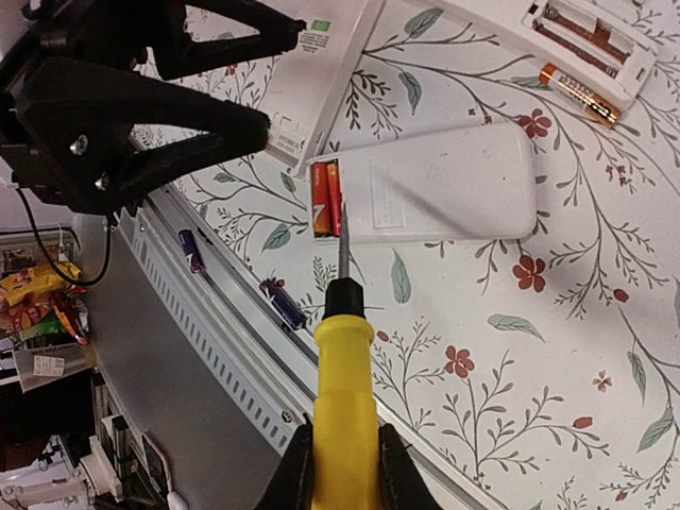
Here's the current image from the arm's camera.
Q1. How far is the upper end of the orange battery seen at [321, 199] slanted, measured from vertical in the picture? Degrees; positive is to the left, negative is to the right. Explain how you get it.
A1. Ends: upper [319, 162]; lower [323, 236]
Result: 4

